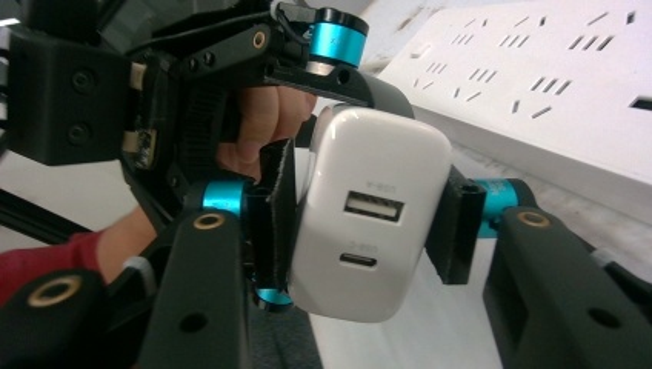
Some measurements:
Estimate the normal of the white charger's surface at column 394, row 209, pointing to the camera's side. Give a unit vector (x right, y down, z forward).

x=0.05, y=0.28, z=-0.96

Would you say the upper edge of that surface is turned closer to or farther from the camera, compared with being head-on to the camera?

closer to the camera

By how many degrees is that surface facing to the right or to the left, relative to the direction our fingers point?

to the right by 3 degrees

